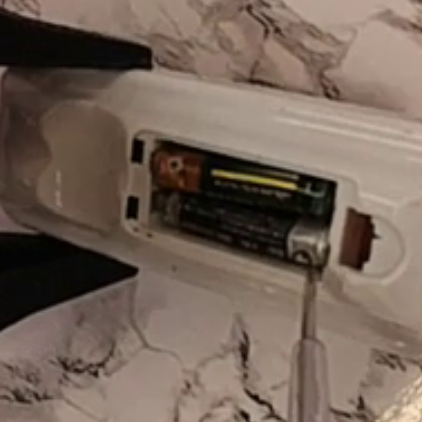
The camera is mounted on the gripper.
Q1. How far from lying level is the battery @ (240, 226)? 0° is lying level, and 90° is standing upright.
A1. 17 deg

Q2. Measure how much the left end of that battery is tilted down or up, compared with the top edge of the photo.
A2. 15 deg up

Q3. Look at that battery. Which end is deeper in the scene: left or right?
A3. left

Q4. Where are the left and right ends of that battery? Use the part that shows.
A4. (154, 204) and (326, 249)

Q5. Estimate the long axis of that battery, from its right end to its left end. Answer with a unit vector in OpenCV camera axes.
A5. [-0.82, -0.21, 0.53]

